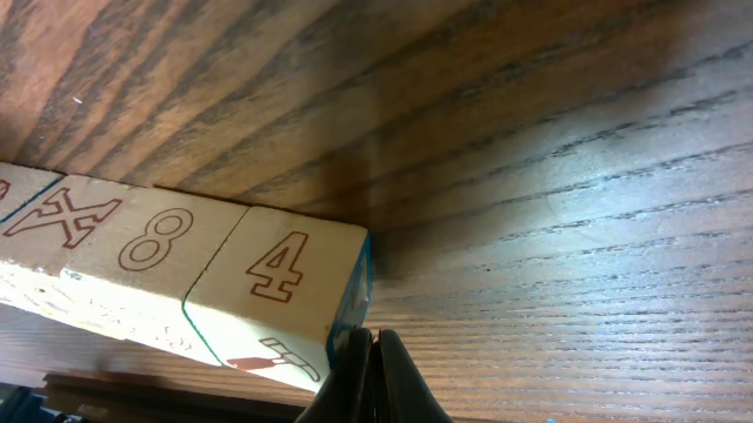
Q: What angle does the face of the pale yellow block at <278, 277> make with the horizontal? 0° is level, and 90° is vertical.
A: 86 degrees
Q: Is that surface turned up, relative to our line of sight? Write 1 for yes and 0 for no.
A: 1
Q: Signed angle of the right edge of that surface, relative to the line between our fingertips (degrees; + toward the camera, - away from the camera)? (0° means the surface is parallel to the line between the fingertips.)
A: 4
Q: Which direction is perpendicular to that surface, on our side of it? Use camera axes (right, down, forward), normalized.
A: (-0.06, -0.66, -0.75)
